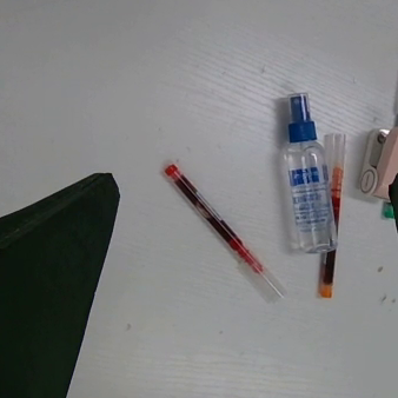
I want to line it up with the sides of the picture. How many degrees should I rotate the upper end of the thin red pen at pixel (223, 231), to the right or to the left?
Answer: turn it 40° right
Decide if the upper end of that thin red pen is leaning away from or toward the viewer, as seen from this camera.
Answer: toward
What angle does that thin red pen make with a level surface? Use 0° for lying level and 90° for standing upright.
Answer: 2°
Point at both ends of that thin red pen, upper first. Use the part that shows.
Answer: (168, 165) and (280, 298)
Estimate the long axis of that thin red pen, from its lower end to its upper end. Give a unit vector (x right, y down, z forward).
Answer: [-0.63, -0.75, -0.22]
